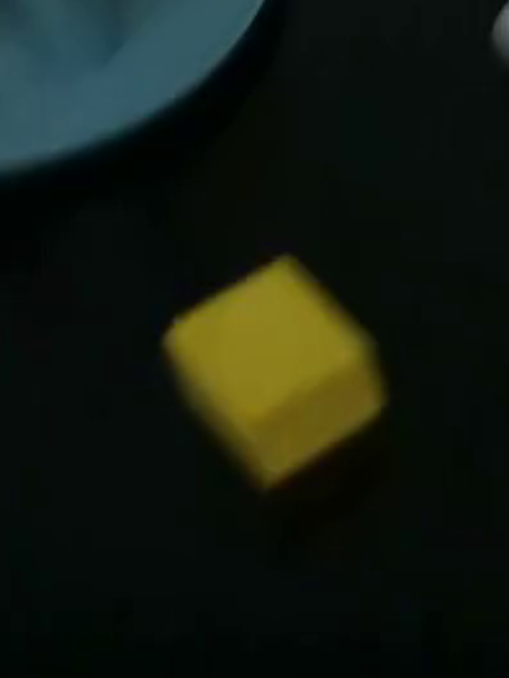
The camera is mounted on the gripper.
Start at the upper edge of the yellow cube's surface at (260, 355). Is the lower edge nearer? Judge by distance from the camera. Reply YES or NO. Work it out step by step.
Normal (right, down, forward): x=-0.15, y=-0.55, z=-0.82
Result: YES

